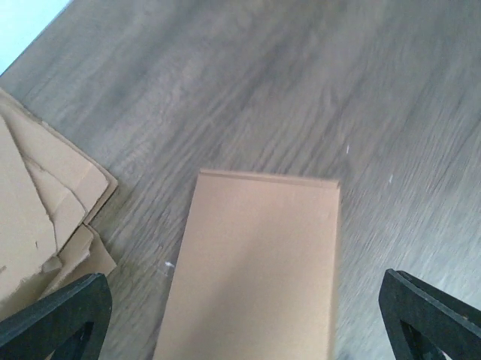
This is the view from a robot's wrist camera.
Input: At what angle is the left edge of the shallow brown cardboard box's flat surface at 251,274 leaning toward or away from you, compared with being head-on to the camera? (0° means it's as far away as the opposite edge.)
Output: away from me by 10 degrees
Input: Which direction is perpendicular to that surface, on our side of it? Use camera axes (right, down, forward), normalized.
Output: x=-0.21, y=-0.37, z=-0.91
